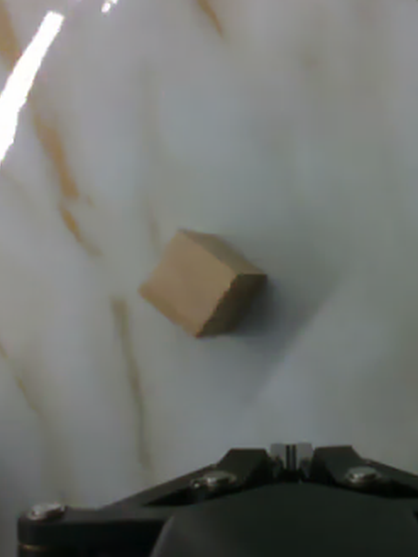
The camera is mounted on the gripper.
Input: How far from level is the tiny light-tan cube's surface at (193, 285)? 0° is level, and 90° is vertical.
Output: 5 degrees
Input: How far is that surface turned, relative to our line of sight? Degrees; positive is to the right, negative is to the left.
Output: -28
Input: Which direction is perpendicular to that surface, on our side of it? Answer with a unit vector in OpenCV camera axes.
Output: x=-0.45, y=-0.05, z=-0.89
